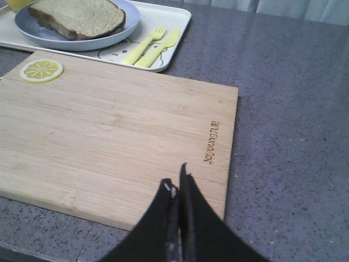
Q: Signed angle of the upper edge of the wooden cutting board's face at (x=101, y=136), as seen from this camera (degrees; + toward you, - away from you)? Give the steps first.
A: Normal (right, down, forward): x=0.06, y=-0.70, z=-0.71
Result: -44
